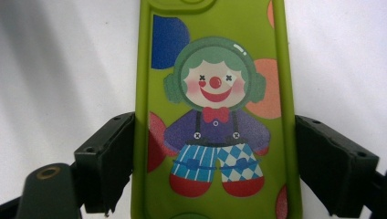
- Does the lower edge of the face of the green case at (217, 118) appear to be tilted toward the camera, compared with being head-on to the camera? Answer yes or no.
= Yes.
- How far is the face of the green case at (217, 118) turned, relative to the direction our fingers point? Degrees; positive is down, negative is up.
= -29
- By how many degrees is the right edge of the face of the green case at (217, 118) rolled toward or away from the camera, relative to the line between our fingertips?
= 1 deg toward.
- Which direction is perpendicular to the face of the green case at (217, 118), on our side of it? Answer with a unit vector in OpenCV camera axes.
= [-0.01, -0.19, -0.98]
